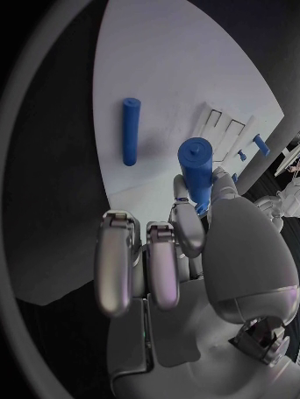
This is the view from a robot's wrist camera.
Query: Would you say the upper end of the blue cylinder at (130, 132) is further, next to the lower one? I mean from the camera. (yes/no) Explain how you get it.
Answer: Ends: upper (133, 98); lower (129, 165)
Axis, lower to upper (right, down, forward): x=0.07, y=-0.57, z=-0.82
Result: No.
